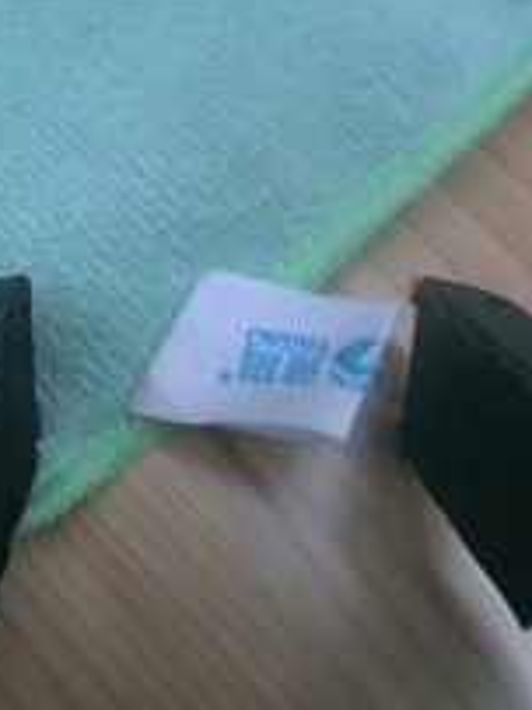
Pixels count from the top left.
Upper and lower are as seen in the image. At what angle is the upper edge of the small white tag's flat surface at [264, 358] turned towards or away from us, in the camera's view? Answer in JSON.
{"direction": "away", "degrees": 10}
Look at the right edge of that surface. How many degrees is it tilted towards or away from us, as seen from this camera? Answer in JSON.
{"direction": "away", "degrees": 4}
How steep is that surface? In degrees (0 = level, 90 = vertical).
7°.
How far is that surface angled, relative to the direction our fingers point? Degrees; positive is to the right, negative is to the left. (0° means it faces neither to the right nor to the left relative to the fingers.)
-6
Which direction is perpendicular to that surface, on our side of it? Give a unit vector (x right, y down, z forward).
(0.06, -0.18, -0.98)
